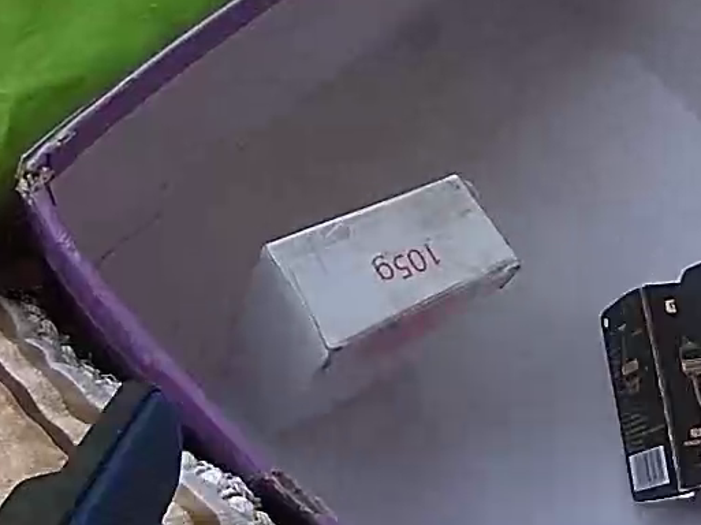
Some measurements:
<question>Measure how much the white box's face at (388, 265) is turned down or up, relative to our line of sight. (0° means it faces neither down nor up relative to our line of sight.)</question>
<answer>24° up</answer>
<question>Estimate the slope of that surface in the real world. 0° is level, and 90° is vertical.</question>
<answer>4°</answer>
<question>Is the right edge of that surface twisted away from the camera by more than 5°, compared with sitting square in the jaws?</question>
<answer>yes</answer>
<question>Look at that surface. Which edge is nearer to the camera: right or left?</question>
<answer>the left edge</answer>
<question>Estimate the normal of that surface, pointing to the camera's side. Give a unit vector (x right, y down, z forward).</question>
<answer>x=0.24, y=-0.39, z=-0.89</answer>
